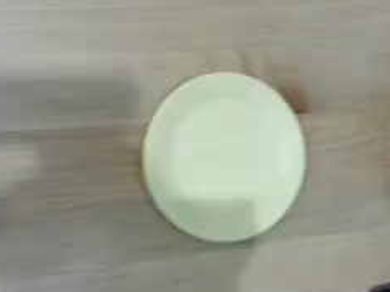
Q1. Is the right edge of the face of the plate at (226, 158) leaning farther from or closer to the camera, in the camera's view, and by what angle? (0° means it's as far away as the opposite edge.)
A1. Farther by 15°.

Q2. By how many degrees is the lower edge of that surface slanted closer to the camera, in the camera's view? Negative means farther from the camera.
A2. -2

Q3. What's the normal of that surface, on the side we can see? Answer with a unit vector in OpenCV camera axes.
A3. (0.21, 0.02, -0.98)

